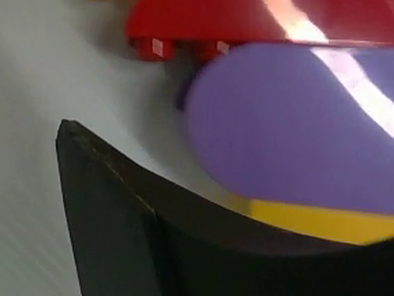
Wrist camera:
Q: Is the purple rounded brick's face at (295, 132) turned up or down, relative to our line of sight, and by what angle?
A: Down by 6°
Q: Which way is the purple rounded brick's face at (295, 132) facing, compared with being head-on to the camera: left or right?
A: Right
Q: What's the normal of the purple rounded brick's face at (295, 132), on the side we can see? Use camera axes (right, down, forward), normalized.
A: x=0.10, y=0.13, z=-0.99
